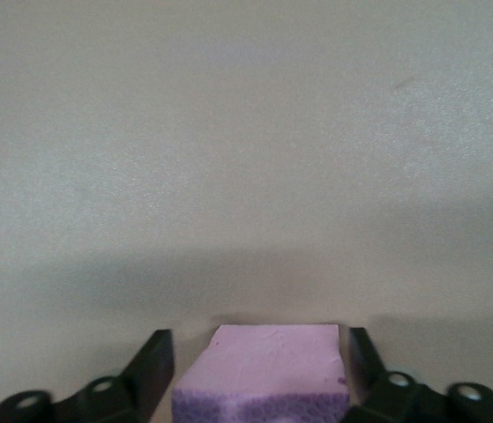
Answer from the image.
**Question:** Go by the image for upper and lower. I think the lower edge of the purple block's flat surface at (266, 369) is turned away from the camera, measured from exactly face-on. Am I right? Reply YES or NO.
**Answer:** NO

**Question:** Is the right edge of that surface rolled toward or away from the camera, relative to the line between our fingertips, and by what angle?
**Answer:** Toward by 1 deg

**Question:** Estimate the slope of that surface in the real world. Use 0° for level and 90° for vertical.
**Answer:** 86 deg

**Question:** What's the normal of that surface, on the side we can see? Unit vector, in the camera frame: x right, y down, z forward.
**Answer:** (-0.04, -1.00, -0.08)

